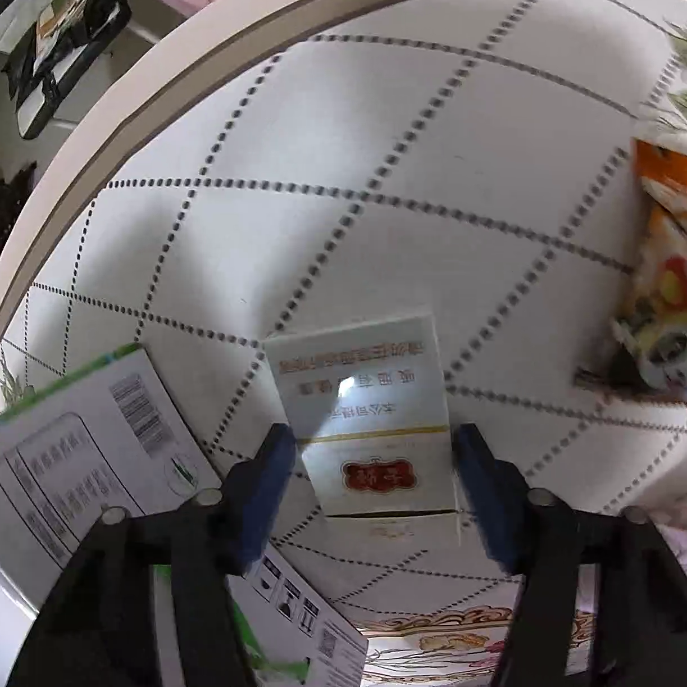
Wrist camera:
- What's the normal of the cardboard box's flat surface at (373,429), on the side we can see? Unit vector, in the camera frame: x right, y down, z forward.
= (-0.20, 0.31, -0.93)
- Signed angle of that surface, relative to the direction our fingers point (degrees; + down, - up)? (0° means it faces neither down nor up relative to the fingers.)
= 2
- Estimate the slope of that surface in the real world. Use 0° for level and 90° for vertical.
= 2°
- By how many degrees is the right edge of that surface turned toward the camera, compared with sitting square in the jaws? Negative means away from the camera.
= 7
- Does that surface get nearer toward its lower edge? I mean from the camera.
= no
